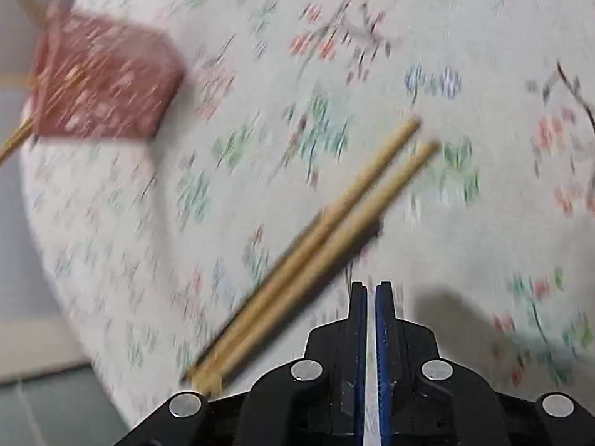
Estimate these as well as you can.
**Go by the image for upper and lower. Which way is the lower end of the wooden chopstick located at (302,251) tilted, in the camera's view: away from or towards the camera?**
away from the camera

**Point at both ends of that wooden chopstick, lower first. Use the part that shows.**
(189,383) and (419,119)

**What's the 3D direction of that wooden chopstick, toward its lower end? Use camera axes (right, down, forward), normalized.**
[-0.54, 0.65, 0.54]

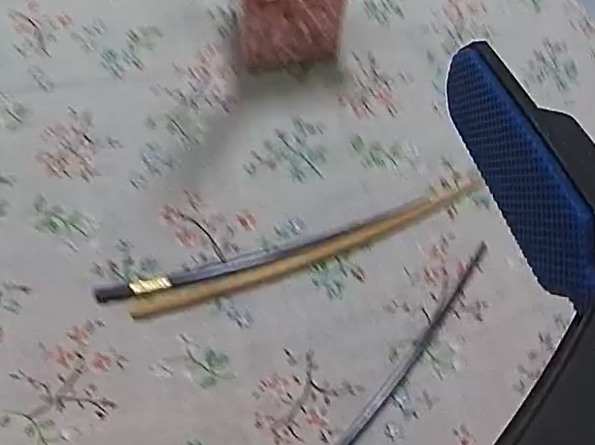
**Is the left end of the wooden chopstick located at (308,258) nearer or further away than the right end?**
nearer

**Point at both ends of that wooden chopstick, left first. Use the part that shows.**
(128,311) and (479,182)

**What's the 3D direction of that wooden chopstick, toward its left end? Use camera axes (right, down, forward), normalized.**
[-0.92, 0.33, -0.21]

